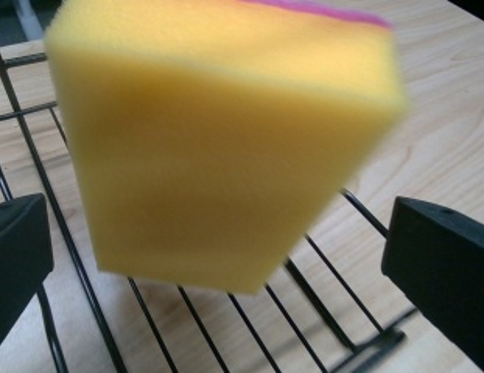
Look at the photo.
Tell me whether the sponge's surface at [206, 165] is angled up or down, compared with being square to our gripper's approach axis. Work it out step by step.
Normal (right, down, forward): x=0.00, y=0.80, z=-0.61
Fingers: x=-0.16, y=-0.32, z=0.93
Result: Down.

